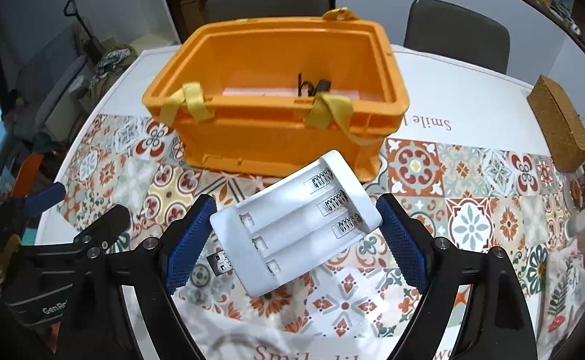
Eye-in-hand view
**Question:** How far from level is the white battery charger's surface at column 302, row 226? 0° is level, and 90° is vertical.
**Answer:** 10 degrees

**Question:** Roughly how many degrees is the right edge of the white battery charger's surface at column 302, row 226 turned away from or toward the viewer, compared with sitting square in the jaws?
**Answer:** 0 degrees

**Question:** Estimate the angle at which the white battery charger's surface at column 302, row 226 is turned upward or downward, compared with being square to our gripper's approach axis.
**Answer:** up by 42 degrees

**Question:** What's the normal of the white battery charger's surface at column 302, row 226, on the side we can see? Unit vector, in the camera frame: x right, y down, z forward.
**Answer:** [-0.02, -0.29, -0.96]

